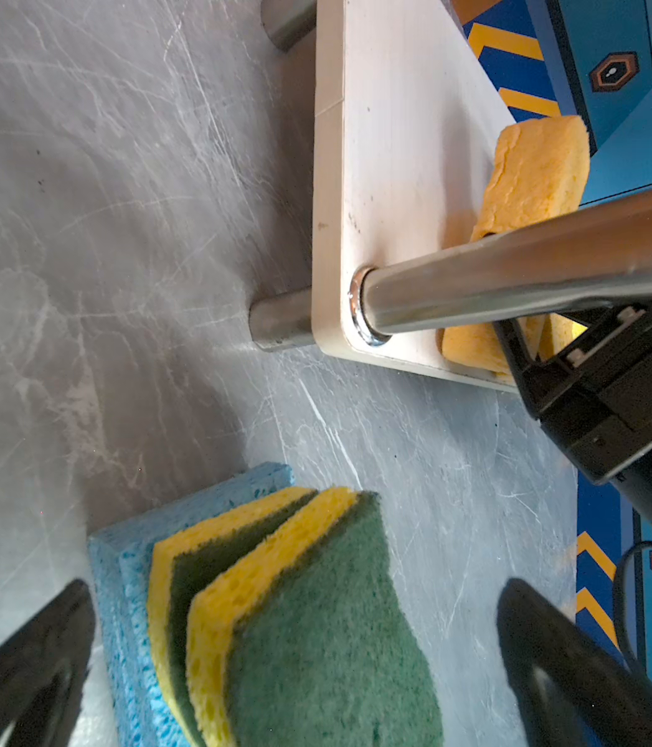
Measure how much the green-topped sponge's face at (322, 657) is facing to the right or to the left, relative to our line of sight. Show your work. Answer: Normal (right, down, forward): [0.76, -0.06, -0.64]
Result: 52° to the right
